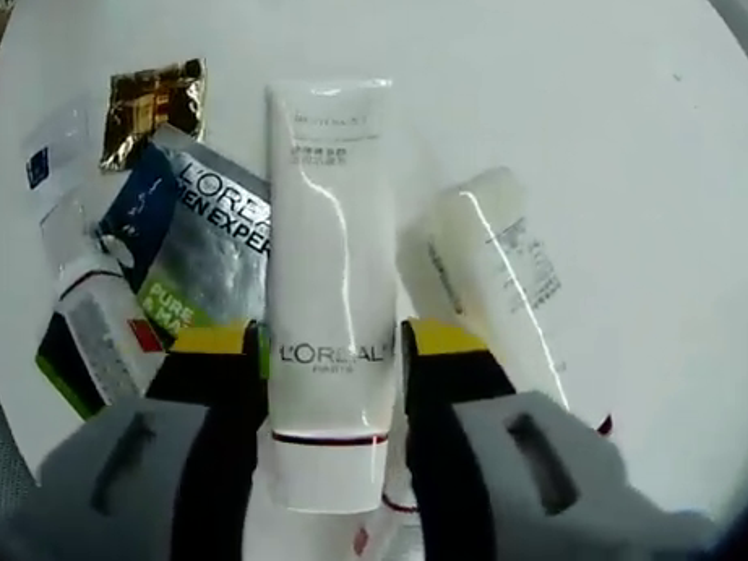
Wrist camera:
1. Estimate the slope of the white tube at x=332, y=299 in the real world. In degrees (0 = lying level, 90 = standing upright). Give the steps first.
Ends: lower x=330, y=514; upper x=333, y=78
Axis, upper to lower (right, down, forward): x=0.04, y=0.97, z=-0.23
Up: x=0.11, y=-0.08, z=-0.99
Result: 9°
